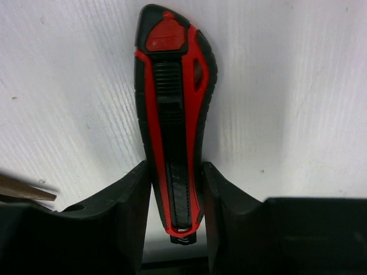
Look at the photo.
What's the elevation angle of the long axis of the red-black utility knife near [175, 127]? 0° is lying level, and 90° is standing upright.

3 deg

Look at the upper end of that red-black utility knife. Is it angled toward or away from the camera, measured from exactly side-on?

toward the camera

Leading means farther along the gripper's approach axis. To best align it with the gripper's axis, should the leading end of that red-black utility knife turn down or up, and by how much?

turn it down by 66 deg

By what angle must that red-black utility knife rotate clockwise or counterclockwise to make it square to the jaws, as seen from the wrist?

turn it clockwise by 1 deg

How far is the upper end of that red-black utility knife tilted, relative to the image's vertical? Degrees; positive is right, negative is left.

-2

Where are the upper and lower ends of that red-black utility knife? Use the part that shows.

[170, 3] and [180, 245]

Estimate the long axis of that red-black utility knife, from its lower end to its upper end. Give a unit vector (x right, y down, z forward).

[-0.02, -0.90, -0.44]

